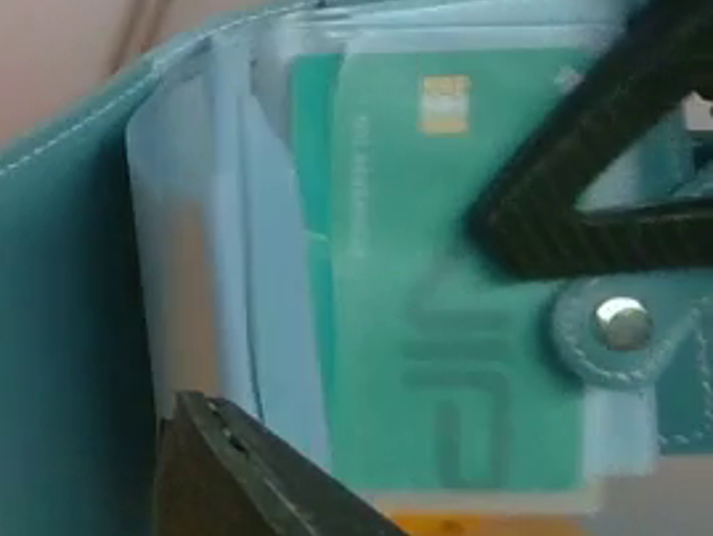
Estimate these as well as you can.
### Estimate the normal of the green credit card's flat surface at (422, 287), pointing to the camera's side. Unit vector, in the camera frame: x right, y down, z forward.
(0.29, 0.29, -0.91)

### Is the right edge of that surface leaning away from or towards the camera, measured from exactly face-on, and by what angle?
20 degrees away

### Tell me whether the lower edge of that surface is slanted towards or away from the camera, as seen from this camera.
away

